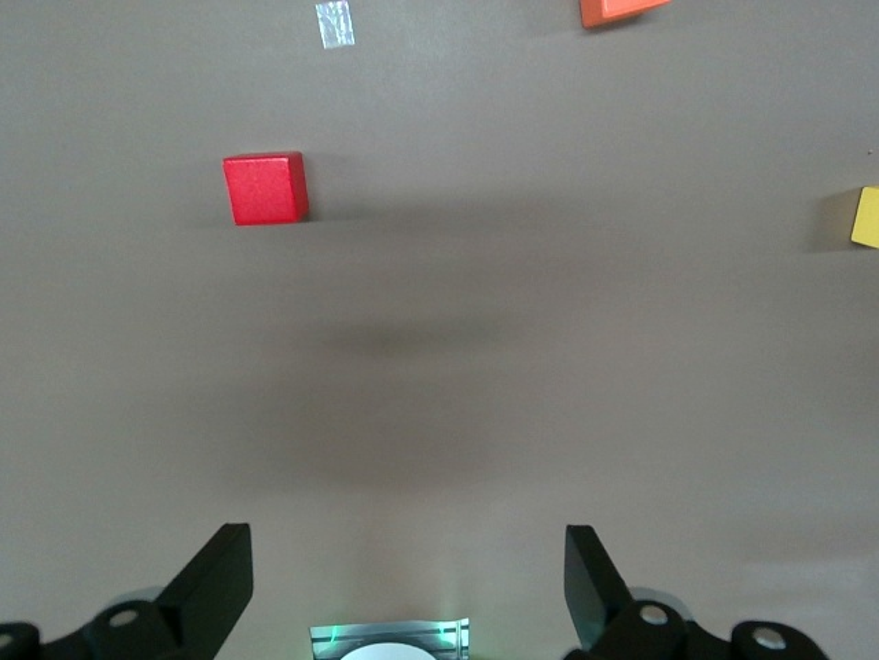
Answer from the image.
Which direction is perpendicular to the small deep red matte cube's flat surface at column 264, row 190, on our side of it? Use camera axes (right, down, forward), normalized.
(0.08, 0.37, -0.93)
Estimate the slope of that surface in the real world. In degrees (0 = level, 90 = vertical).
1 degree
